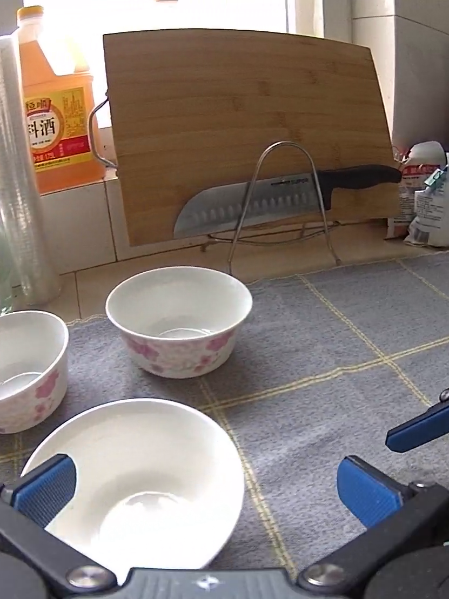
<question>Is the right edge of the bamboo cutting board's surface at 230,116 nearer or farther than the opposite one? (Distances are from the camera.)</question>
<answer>farther</answer>
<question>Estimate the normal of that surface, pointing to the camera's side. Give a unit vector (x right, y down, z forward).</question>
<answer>[0.31, 0.10, -0.95]</answer>
